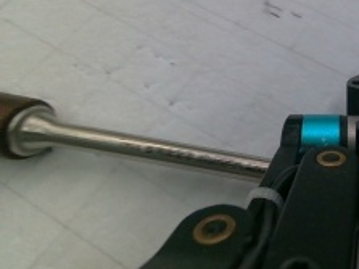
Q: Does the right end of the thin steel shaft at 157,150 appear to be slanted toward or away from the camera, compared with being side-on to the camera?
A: Toward.
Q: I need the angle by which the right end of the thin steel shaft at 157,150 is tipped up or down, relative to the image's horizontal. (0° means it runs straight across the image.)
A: Down by 10°.
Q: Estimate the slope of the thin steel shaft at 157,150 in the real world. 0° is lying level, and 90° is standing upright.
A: 0°.
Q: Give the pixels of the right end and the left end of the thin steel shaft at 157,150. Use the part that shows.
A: 267,169 and 11,125
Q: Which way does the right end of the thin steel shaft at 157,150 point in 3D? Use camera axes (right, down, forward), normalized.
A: x=0.89, y=0.19, z=-0.41
